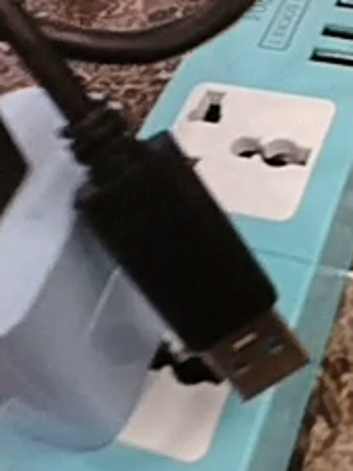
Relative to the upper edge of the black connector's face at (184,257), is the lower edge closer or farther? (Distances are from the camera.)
Farther.
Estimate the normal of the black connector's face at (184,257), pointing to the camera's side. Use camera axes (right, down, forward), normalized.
x=0.09, y=0.42, z=-0.90
